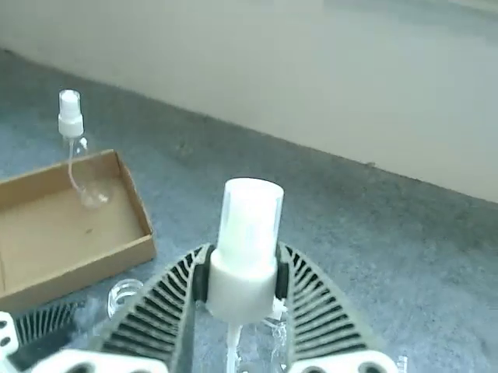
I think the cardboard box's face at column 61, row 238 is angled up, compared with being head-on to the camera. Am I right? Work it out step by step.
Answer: Normal (right, down, forward): (0.06, -0.66, -0.75)
Result: Yep
